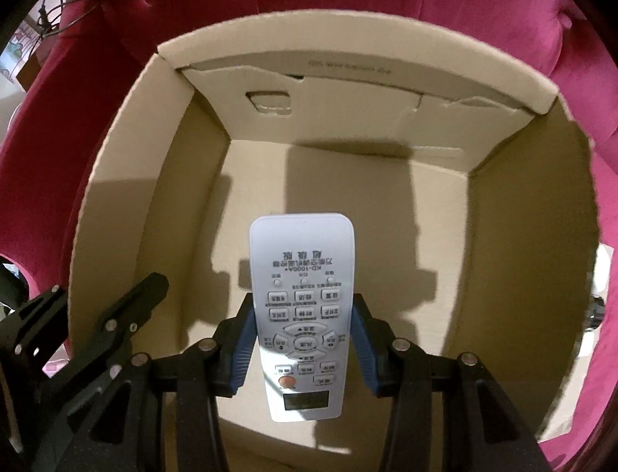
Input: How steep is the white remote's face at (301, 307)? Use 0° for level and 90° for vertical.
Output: 19°
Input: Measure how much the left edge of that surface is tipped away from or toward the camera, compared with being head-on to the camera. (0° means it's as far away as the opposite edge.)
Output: toward by 4°
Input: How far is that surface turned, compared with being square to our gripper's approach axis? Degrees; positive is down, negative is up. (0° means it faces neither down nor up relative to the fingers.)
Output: -11
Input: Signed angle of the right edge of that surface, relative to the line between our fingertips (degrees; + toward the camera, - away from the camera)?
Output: -4
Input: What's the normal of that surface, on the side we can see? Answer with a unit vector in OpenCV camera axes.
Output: x=0.10, y=0.06, z=-0.99
